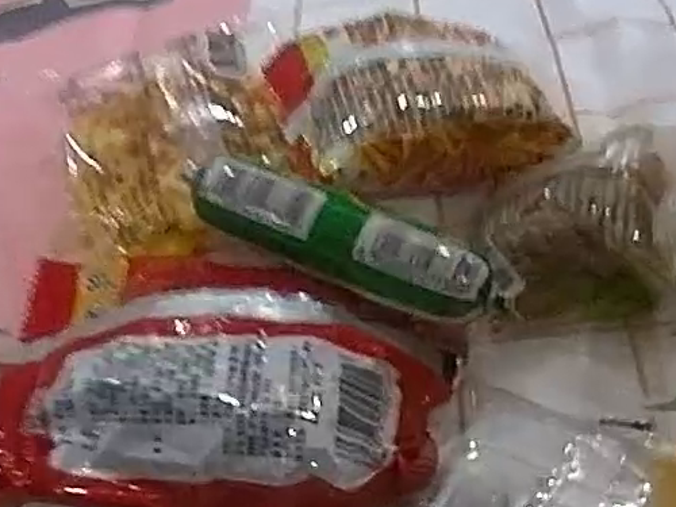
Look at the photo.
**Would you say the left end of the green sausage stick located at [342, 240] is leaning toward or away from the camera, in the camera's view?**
away from the camera

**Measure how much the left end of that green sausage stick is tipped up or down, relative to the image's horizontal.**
23° up

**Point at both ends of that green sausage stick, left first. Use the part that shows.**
[188, 174] and [496, 307]

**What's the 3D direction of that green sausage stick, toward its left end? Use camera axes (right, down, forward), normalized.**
x=-0.87, y=-0.38, z=0.30

